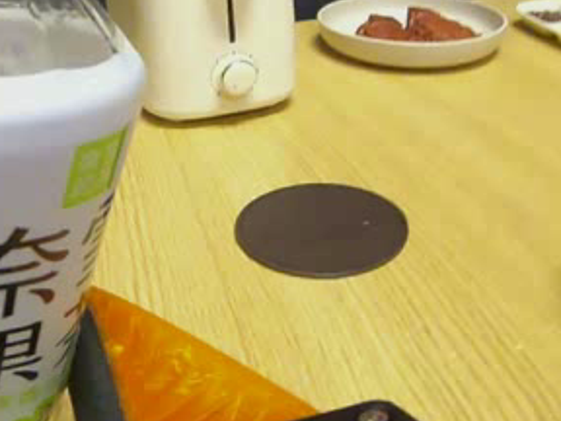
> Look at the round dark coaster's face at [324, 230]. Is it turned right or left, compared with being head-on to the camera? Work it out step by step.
Normal (right, down, forward): (0.09, -0.80, -0.59)
Result: right
